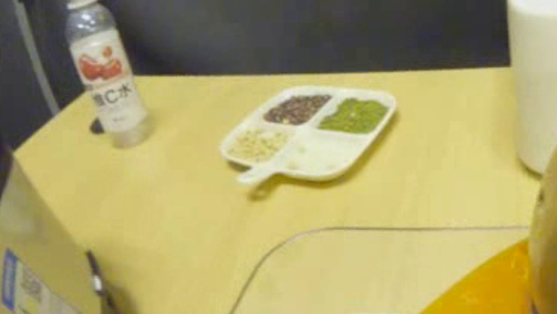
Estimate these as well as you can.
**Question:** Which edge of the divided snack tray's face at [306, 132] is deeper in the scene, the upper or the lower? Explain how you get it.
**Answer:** Normal (right, down, forward): (-0.27, -0.79, -0.55)
Result: Upper

